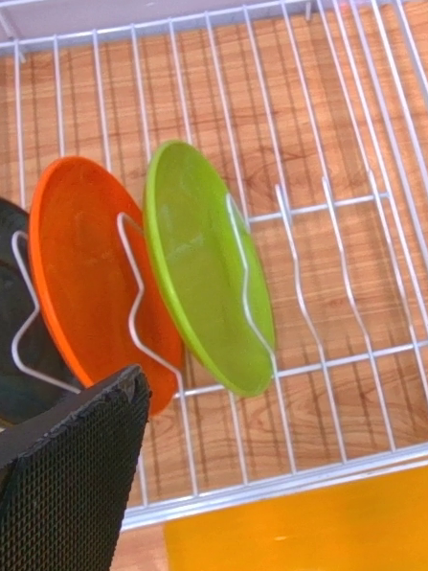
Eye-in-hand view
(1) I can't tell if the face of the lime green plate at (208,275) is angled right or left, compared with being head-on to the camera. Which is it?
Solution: right
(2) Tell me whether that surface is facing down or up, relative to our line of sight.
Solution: up
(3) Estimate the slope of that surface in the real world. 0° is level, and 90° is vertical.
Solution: 69 degrees
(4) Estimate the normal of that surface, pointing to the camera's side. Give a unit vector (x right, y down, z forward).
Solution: x=0.87, y=-0.31, z=-0.39
